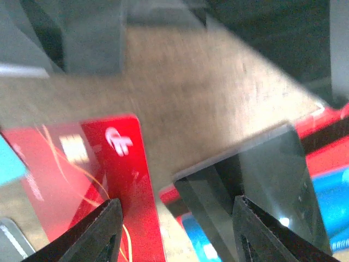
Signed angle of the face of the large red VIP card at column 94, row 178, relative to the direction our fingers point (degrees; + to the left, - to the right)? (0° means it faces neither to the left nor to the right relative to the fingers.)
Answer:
-2
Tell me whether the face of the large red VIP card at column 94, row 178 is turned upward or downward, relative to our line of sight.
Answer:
downward
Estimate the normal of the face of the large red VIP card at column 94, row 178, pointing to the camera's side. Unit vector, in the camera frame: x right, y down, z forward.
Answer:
(0.03, 0.38, -0.92)
